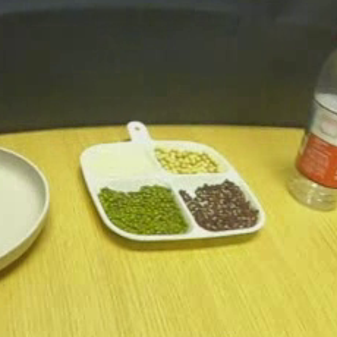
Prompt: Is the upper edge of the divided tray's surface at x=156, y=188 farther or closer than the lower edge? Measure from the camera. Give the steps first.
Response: Normal (right, down, forward): (0.13, -0.80, -0.59)
Result: Farther

